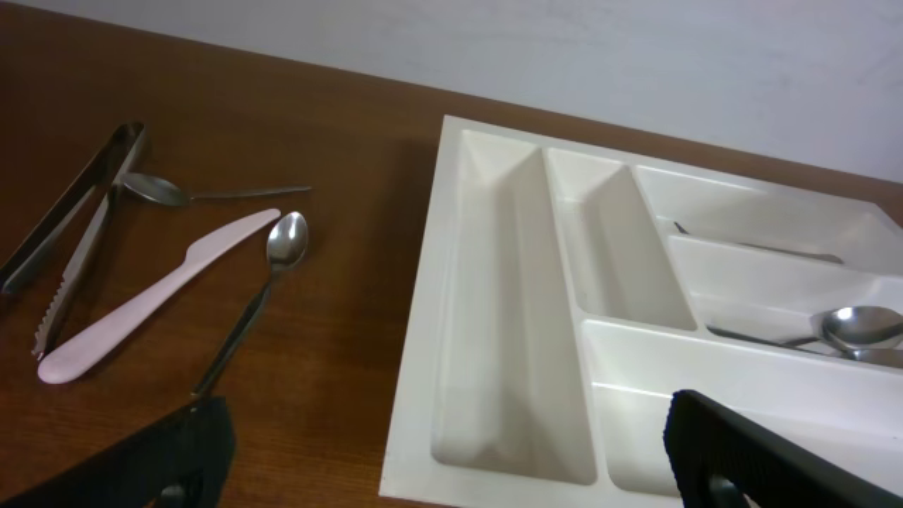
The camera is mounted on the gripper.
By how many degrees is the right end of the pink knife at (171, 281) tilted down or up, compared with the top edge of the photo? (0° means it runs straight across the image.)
Up by 39°
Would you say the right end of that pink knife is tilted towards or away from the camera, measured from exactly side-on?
Away
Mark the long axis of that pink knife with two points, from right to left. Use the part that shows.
(269, 200) and (46, 383)
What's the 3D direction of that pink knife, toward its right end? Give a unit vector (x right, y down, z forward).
(0.31, -0.58, 0.76)
